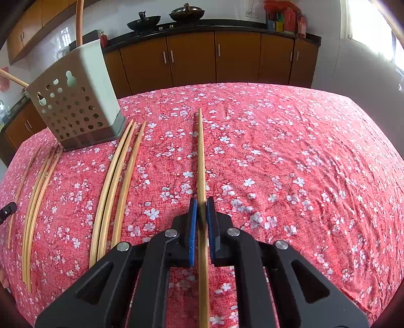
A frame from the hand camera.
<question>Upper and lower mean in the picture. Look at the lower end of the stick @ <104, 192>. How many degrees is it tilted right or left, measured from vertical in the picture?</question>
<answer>Left by 15 degrees</answer>
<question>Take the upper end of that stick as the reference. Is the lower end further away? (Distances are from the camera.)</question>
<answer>No</answer>
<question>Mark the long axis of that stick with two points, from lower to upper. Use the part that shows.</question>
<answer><92, 268> and <131, 119></answer>
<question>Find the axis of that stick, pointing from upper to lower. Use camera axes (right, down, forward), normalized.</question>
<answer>x=0.07, y=0.77, z=-0.64</answer>
